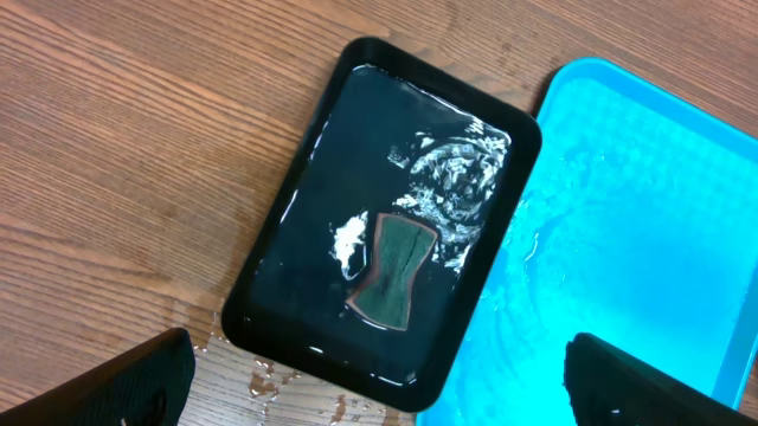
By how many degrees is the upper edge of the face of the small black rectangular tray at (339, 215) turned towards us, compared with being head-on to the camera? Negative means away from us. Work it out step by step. Normal (right, down, forward): (0.13, -0.02, -0.99)
Result: -1
